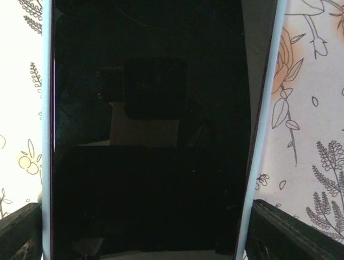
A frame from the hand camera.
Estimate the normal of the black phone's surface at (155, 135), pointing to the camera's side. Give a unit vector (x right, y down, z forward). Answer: (0.15, 0.13, -0.98)
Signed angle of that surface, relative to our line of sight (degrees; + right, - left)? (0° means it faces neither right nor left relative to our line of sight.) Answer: 4
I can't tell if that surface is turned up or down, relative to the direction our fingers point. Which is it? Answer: up
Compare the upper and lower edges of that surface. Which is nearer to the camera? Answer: upper
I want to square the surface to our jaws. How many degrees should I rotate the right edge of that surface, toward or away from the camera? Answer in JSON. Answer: {"turn": "toward", "degrees": 3}
